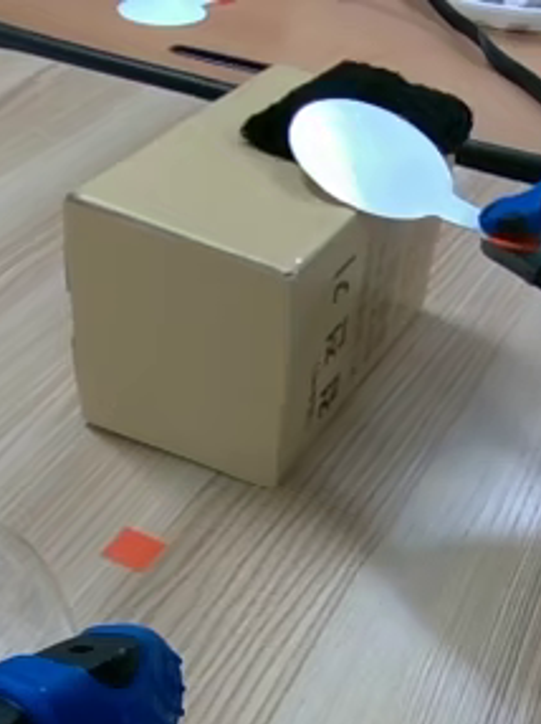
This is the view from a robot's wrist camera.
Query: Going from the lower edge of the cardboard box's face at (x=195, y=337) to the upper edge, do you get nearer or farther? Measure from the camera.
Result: nearer
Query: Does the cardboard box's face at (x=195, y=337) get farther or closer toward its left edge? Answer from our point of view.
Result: farther
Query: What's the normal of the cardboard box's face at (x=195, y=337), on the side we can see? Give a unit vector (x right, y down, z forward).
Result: (-0.44, 0.45, -0.78)
